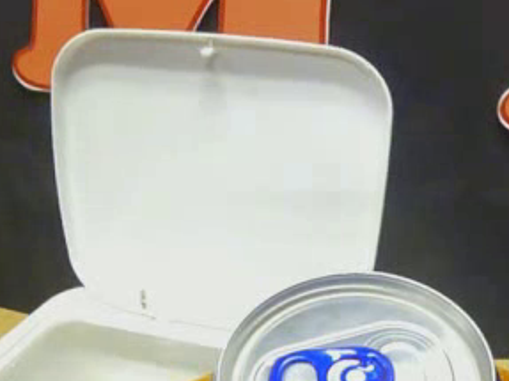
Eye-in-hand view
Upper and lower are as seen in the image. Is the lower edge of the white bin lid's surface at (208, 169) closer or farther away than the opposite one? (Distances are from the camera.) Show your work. Normal (right, down, forward): x=-0.26, y=0.38, z=-0.89
Result: Farther away
